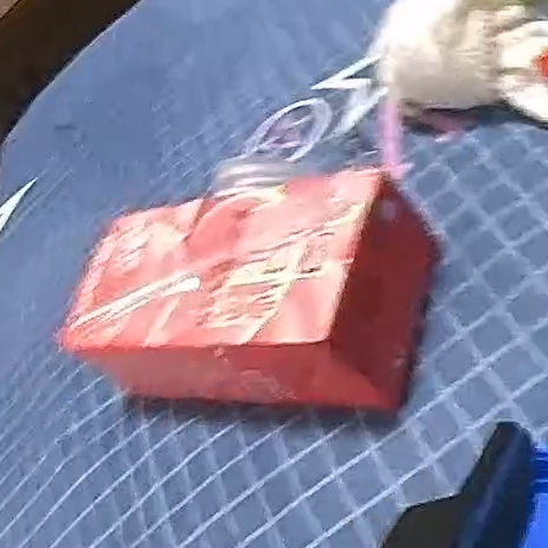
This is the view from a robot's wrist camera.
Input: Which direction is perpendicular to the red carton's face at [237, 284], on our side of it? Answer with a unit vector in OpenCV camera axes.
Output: x=-0.62, y=-0.49, z=-0.61
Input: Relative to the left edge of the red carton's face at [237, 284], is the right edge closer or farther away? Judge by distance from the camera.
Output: Closer
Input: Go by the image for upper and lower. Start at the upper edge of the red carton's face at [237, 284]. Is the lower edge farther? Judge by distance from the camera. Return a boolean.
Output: False
